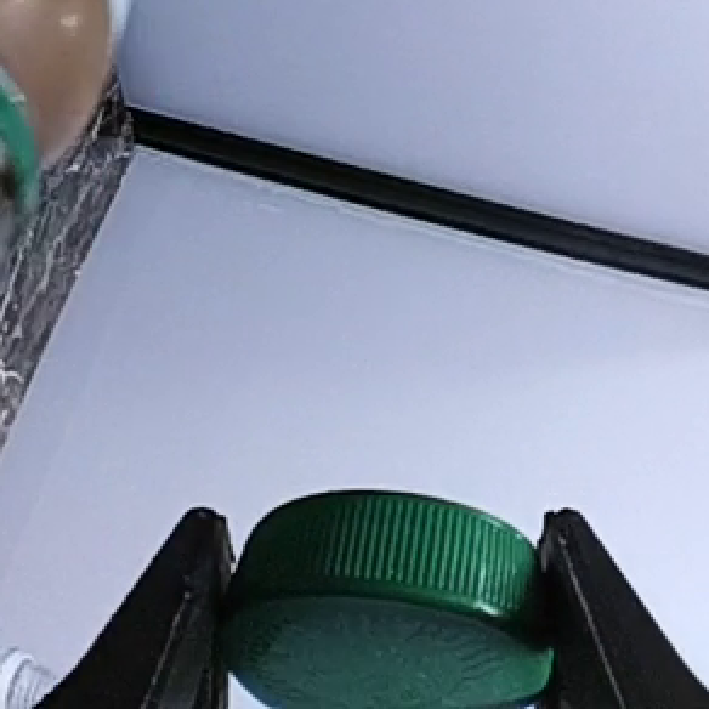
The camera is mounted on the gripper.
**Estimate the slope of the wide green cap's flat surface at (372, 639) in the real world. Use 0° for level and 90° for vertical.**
86 degrees.

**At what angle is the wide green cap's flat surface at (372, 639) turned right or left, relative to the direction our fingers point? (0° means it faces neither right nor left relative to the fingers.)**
Left by 6 degrees.

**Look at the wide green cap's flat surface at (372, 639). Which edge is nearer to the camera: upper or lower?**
The upper edge.

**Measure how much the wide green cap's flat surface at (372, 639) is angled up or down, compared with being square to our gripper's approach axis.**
Down by 1 degree.

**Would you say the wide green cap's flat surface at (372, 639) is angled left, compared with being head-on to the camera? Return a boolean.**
True

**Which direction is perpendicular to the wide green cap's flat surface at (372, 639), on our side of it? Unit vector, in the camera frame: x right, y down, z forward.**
x=-0.13, y=0.67, z=-0.73

